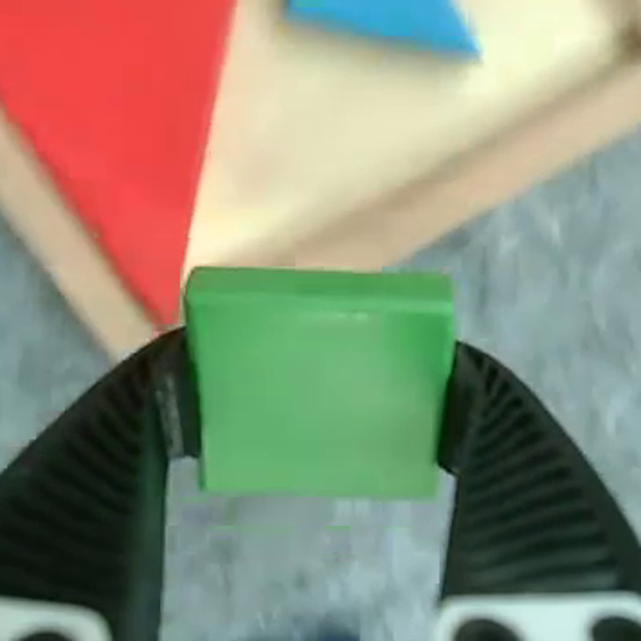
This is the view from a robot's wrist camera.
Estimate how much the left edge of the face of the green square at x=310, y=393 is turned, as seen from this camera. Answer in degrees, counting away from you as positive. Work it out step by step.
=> Normal (right, down, forward): (-0.02, 0.51, -0.86)
Result: 2
